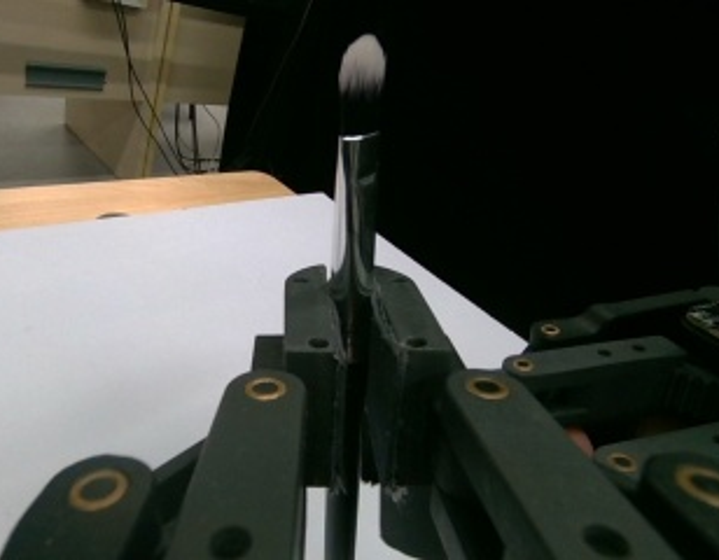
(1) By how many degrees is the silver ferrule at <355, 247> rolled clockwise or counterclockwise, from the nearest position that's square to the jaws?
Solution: 1° clockwise
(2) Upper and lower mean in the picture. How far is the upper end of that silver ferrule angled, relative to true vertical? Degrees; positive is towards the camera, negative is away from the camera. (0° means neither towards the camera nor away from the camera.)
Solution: -17
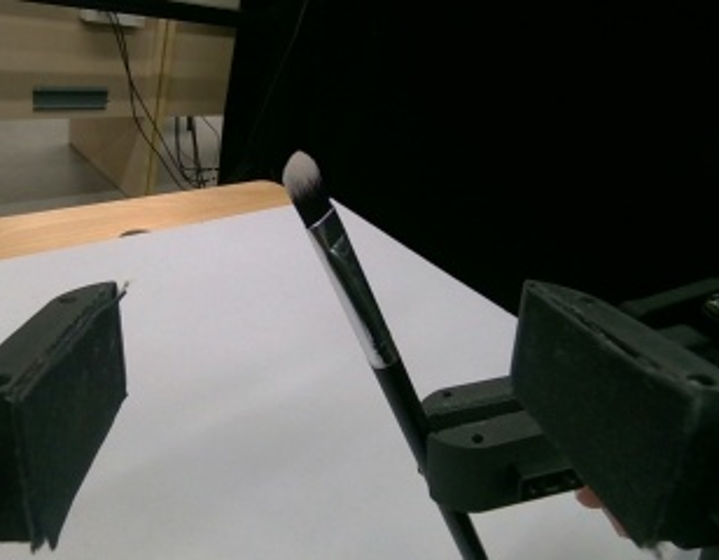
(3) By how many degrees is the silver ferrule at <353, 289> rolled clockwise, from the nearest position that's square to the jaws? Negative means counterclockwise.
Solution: -26
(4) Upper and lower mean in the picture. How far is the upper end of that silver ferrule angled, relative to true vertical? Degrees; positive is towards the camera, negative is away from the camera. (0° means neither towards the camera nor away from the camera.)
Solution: 8
